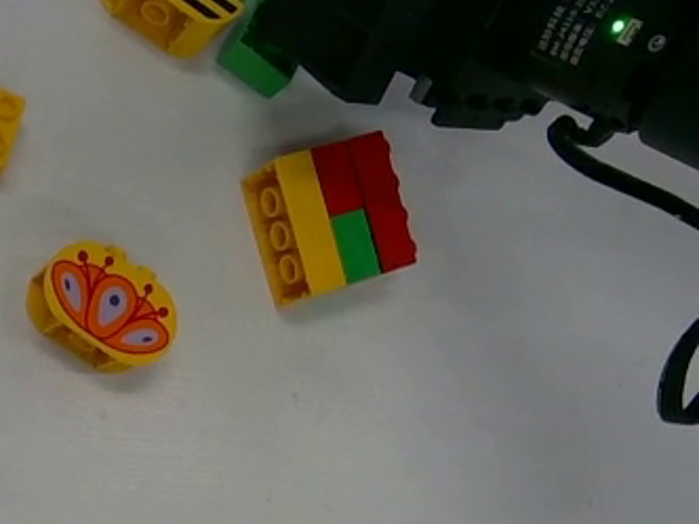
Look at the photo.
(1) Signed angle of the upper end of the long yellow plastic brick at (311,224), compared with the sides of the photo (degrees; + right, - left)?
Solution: -16
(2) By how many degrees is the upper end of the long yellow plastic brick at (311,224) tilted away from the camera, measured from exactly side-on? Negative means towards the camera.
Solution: 6
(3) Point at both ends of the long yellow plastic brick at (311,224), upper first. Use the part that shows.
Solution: (291,153) and (331,292)
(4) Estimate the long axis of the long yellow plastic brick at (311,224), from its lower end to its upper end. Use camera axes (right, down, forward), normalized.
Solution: (-0.30, -0.95, 0.05)
